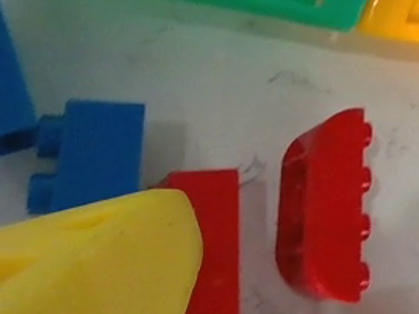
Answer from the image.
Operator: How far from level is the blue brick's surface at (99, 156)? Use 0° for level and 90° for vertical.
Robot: 1 degree
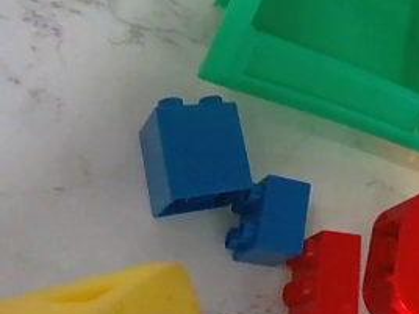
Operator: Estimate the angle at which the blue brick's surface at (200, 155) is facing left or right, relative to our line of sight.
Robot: Right by 15 degrees
